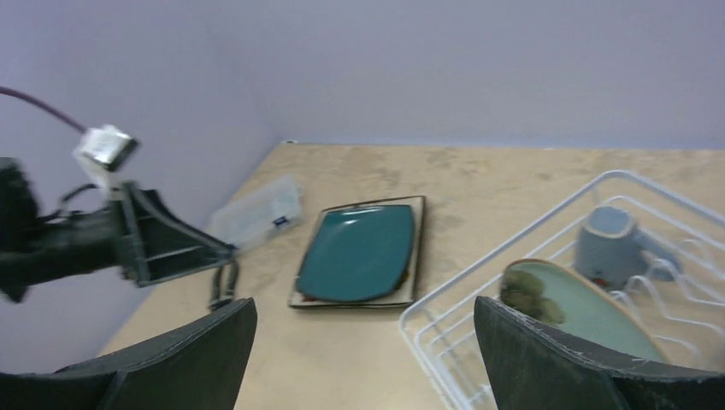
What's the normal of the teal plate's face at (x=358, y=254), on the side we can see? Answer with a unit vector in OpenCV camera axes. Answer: [-0.41, -0.66, -0.63]
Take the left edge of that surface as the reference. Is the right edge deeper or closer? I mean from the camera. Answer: Closer
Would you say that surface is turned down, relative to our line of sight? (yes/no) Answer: No
